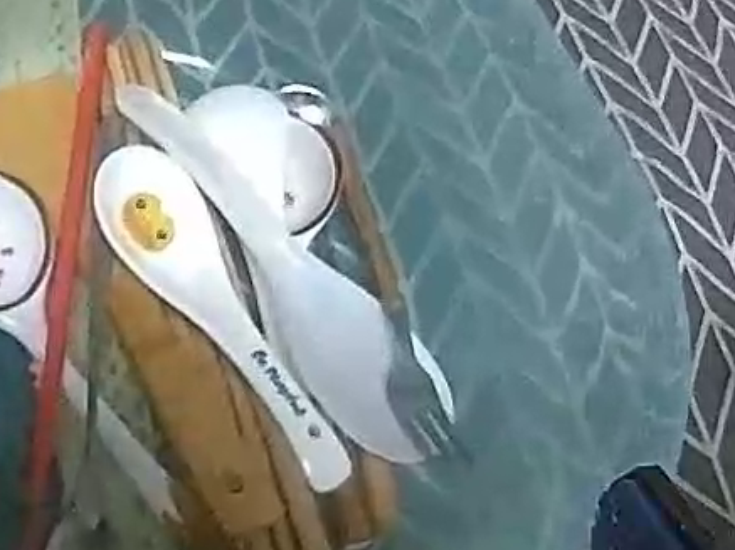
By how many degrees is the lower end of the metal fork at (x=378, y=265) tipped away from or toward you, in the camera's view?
26° toward.

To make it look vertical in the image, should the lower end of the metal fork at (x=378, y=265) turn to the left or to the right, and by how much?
Turn it 17° left.

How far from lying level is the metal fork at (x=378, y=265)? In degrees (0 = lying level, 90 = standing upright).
2°.

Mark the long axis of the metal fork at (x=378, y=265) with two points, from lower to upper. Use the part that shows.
(x=434, y=458) and (x=318, y=72)

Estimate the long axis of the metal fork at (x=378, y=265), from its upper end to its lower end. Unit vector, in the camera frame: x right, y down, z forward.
(0.26, 0.87, -0.42)

